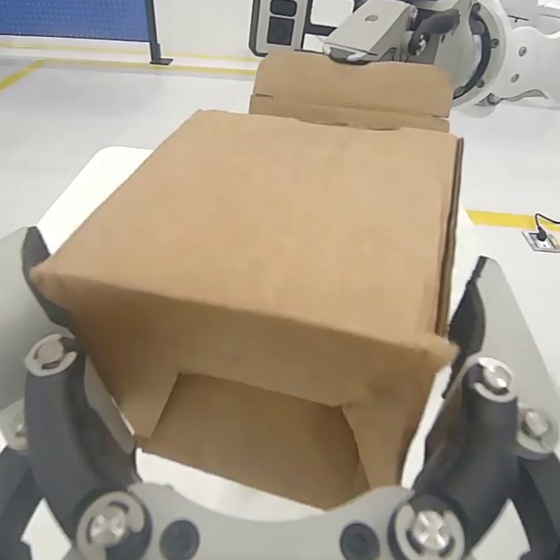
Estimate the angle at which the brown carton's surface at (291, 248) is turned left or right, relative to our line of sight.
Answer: 2 degrees right.
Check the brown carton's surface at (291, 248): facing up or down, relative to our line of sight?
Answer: Up.
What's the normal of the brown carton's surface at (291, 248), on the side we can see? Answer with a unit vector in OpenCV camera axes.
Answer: [0.01, -0.65, -0.76]
